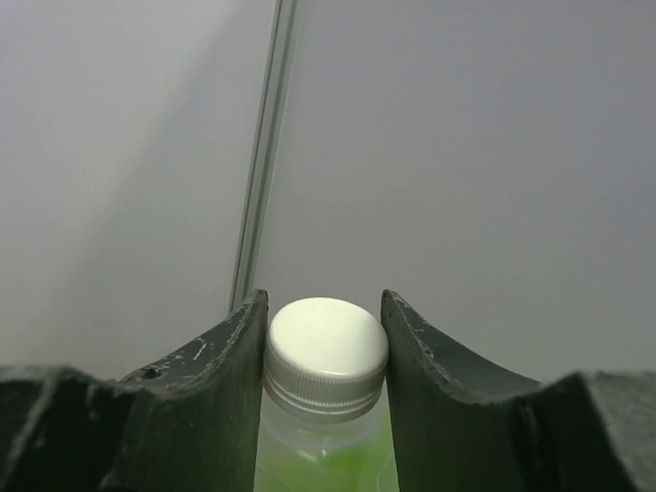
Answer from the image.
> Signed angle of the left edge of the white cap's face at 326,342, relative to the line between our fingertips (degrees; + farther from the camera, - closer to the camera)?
-8
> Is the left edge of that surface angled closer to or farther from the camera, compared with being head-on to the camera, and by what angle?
closer by 10 degrees
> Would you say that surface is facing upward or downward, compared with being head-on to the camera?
up
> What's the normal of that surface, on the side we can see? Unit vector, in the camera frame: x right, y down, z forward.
[0.13, -0.87, -0.48]
